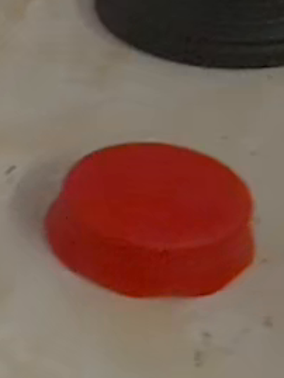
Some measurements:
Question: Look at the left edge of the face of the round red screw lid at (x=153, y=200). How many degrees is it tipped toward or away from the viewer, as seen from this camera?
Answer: 12 deg toward.

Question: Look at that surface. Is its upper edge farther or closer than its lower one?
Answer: Farther.

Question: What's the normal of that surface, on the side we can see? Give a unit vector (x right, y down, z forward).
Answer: (0.15, -0.68, -0.72)

